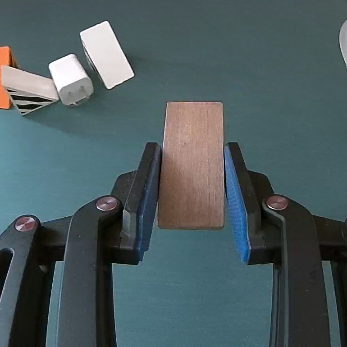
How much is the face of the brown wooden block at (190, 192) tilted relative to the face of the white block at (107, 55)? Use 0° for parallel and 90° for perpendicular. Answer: 38°
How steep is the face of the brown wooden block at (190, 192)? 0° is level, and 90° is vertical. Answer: 15°
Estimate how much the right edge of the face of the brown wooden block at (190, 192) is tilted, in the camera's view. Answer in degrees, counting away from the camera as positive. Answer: -4
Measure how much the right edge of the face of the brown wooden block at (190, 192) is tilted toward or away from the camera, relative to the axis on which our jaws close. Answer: 4° toward
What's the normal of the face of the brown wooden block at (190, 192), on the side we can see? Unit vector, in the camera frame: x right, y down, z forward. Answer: (-0.13, -0.20, -0.97)
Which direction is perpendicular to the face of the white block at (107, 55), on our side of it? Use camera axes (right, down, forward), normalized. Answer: (0.34, 0.26, -0.90)
